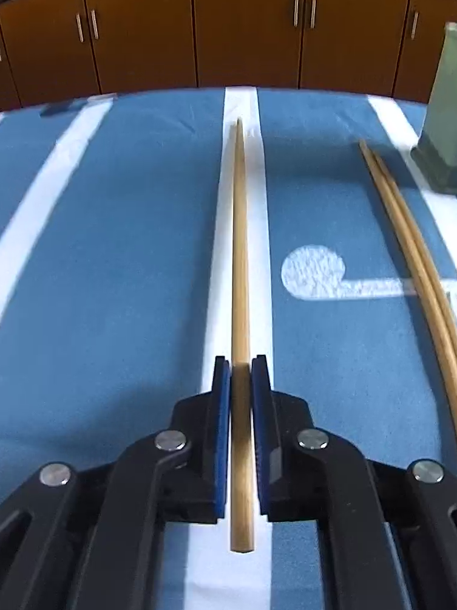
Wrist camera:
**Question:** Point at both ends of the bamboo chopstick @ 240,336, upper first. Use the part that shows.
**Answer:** 238,118 and 243,552

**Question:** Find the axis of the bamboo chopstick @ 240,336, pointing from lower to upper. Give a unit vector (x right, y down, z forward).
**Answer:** x=0.02, y=-0.73, z=0.68

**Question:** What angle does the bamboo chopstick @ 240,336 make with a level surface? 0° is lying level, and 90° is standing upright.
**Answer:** 8 deg

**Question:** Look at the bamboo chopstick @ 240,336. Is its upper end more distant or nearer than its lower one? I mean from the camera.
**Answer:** more distant

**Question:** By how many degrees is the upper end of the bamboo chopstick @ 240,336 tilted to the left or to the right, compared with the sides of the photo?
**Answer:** 1 deg left

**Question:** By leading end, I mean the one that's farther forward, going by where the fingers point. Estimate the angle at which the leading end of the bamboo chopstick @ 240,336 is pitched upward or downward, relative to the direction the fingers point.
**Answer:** 28 deg up

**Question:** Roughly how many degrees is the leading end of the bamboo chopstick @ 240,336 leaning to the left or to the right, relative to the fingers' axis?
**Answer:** 0 deg

